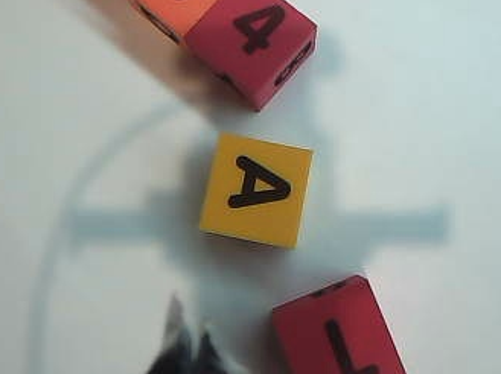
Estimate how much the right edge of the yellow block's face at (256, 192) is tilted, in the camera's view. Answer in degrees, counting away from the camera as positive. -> -2
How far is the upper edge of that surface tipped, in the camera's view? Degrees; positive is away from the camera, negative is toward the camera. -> 3
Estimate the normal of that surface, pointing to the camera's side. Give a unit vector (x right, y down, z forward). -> [-0.05, -0.06, -1.00]
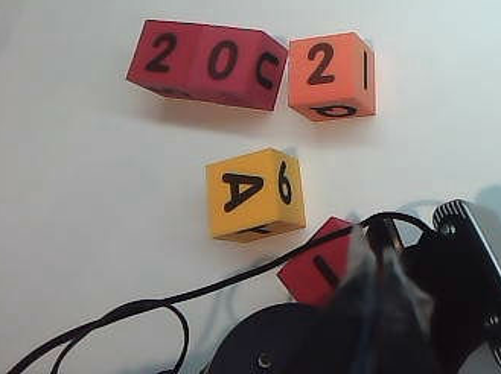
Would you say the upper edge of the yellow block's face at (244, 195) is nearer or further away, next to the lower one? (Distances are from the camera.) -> Further away.
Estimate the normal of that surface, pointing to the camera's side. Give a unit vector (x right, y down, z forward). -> [-0.43, -0.15, -0.89]
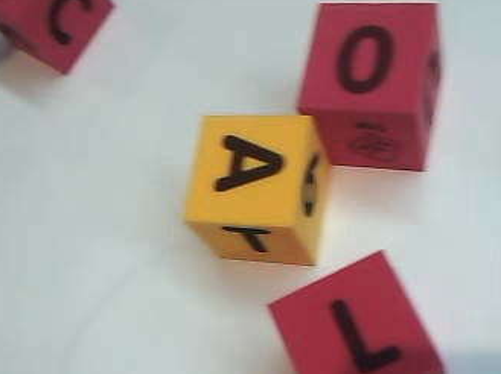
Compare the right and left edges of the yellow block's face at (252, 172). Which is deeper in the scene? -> Left.
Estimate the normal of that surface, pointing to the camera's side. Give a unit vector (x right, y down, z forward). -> [-0.29, -0.41, -0.87]
